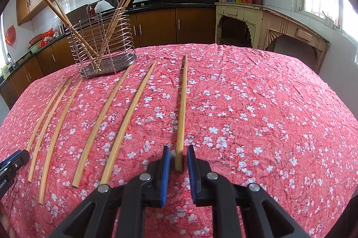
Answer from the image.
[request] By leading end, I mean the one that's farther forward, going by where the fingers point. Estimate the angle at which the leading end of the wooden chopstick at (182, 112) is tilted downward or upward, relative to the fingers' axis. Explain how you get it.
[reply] Ends: upper (186, 54); lower (178, 171)
Axis, lower to upper (right, down, forward): (0.07, -0.74, 0.67)
Fingers: (-0.01, -0.27, 0.96)
Result: 32° up.
